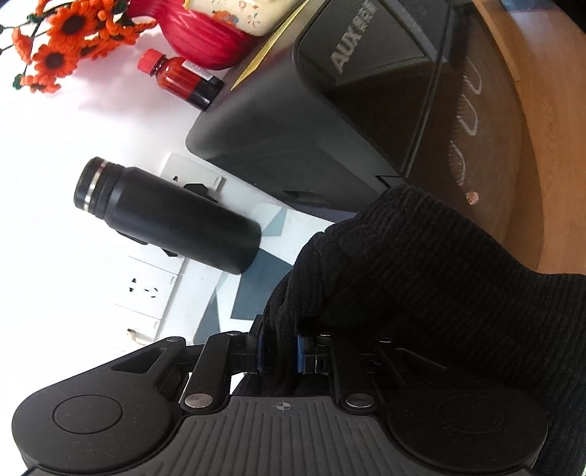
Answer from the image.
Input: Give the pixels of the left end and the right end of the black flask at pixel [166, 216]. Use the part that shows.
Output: [78, 178] and [257, 253]
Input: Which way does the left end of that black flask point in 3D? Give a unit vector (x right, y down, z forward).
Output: x=-0.76, y=-0.37, z=-0.53
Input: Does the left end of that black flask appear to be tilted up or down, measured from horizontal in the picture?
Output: up
